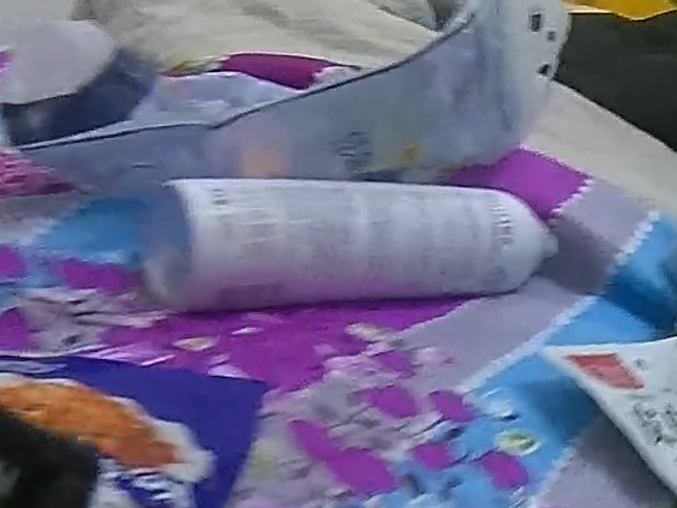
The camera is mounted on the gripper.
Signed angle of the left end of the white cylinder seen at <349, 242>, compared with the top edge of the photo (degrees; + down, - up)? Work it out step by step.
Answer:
Ends: left <145, 253>; right <554, 244>
Result: 1
